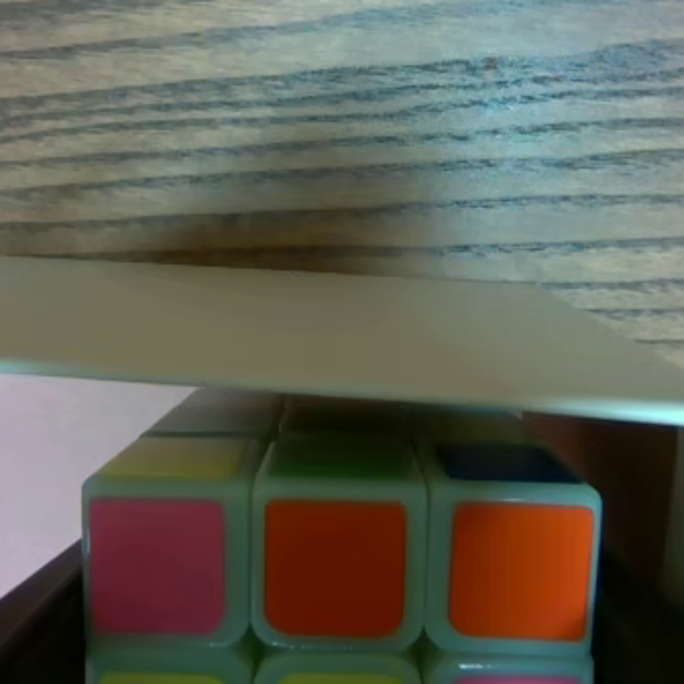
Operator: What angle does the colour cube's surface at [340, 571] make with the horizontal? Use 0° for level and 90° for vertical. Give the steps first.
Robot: Normal (right, down, forward): x=0.01, y=0.11, z=-0.99
Up: x=-0.05, y=0.20, z=-0.98
Result: 6°
